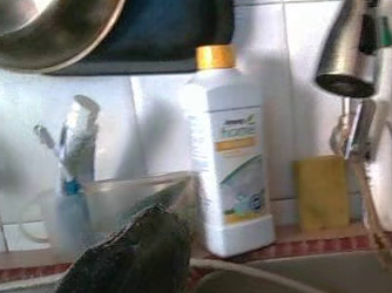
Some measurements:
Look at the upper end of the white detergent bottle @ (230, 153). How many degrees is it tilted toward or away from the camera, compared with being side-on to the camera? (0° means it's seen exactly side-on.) 7° toward the camera
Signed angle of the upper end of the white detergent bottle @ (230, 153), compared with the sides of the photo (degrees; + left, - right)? 8
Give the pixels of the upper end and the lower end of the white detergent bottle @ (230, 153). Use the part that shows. (216, 45) and (243, 254)
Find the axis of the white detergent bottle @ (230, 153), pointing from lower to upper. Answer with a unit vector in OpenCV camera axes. [-0.13, -0.99, -0.09]
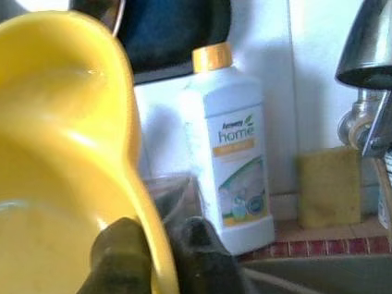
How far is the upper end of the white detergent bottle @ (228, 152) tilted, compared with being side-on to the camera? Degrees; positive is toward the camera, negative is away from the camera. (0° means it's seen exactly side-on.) 10
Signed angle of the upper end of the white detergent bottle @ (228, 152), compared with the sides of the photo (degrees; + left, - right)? 7
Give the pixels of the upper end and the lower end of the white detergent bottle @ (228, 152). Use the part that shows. (214, 44) and (240, 254)
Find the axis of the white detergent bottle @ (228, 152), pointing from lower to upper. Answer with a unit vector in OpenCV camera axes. [-0.16, -0.98, -0.13]
